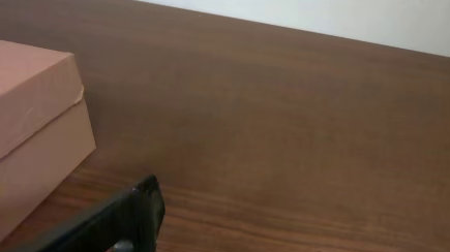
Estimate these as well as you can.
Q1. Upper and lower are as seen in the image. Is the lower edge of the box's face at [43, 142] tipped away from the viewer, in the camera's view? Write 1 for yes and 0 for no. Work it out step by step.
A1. Normal (right, down, forward): x=0.95, y=0.23, z=-0.20
Result: 1

